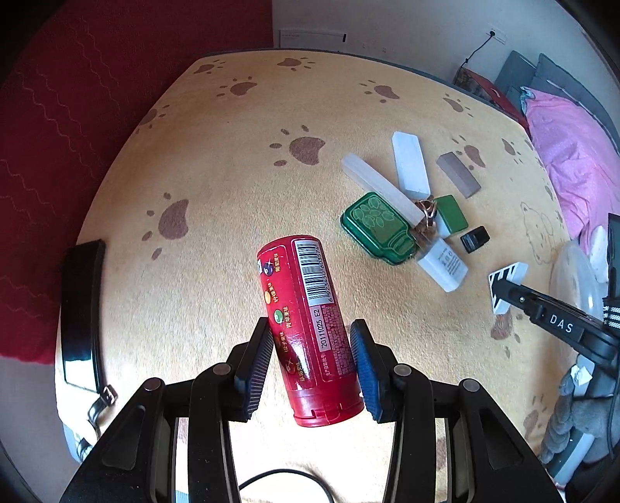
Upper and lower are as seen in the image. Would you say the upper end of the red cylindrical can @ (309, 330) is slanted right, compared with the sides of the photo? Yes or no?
No.
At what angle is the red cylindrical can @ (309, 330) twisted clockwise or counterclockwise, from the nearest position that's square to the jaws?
15 deg counterclockwise.
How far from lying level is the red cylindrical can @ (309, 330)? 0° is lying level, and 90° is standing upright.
1 deg.
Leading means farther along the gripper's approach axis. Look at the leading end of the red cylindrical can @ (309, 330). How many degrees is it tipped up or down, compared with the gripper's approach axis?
58 deg up.
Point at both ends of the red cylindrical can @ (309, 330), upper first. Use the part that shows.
(288, 236) and (332, 424)
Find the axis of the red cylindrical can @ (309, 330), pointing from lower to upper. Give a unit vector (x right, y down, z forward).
x=-0.22, y=-0.92, z=0.32
